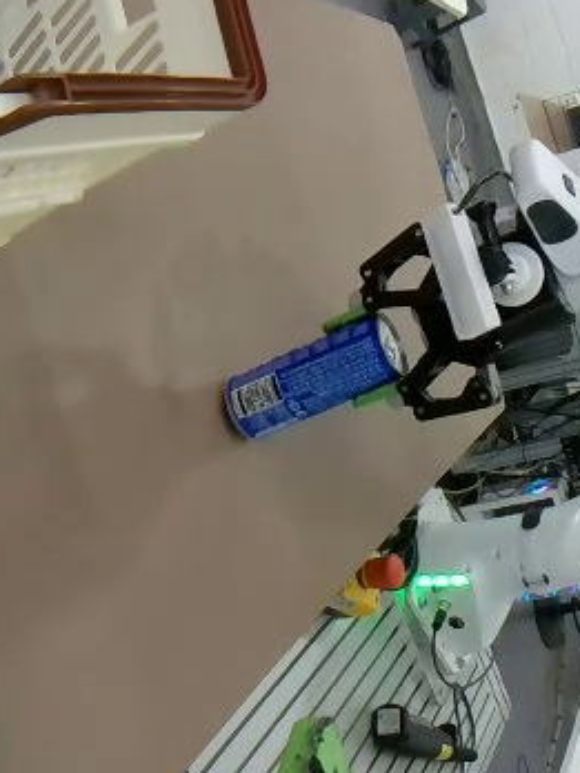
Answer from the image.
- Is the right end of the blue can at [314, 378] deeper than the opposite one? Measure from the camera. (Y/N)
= N
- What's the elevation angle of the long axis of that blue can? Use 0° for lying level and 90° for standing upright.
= 78°.
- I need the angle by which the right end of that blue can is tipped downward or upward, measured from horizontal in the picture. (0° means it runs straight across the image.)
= 23° up.
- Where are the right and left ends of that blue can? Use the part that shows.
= [399, 342] and [229, 415]
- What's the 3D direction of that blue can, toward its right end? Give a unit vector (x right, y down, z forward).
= x=0.84, y=-0.36, z=-0.40
